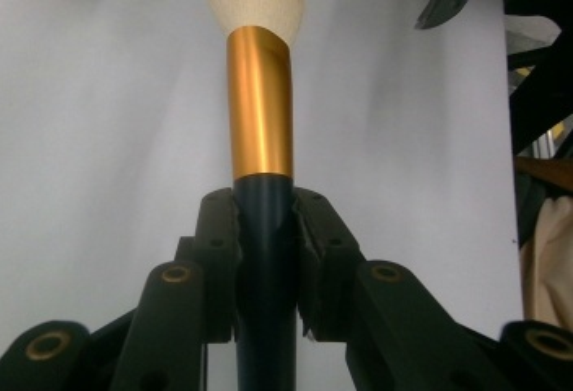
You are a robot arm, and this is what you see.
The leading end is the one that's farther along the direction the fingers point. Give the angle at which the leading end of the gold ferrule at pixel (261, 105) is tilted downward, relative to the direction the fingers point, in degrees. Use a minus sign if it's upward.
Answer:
-66
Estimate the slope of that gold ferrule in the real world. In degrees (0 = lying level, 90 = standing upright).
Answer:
15°
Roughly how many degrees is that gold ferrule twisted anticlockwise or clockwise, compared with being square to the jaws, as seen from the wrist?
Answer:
anticlockwise by 2°
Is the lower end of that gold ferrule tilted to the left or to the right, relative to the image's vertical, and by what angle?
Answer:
right by 3°
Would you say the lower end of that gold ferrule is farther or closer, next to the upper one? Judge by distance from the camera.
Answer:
closer
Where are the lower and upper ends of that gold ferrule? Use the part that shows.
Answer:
(264, 178) and (257, 25)
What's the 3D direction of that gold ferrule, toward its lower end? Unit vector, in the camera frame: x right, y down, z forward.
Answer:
x=0.05, y=0.99, z=-0.11
